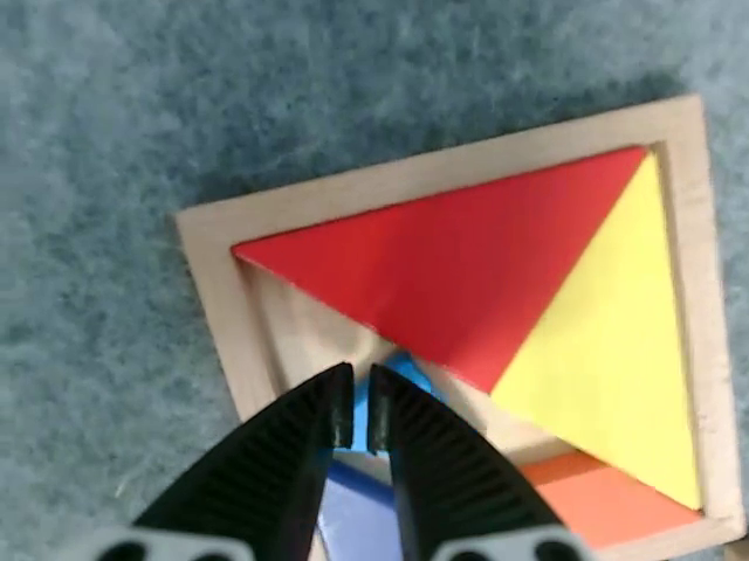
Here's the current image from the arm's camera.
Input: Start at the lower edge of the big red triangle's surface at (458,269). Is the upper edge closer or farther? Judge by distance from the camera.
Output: closer
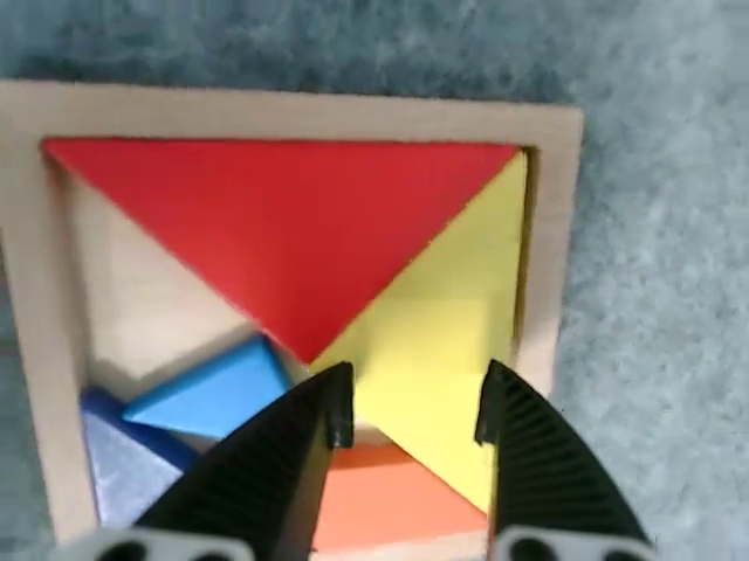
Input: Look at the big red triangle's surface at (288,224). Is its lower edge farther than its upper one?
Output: yes
